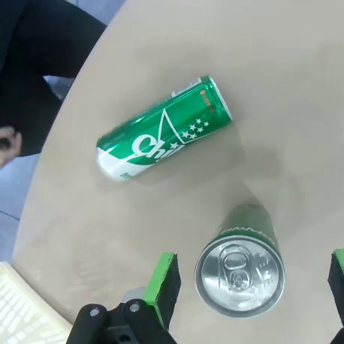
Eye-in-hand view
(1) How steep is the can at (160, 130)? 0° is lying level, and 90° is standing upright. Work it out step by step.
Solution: Ends: left (101, 168); right (222, 96)
Axis, right to left (right, down, forward): [-0.84, 0.48, 0.26]
Up: [-0.32, 0.01, -0.95]
Result: 1°
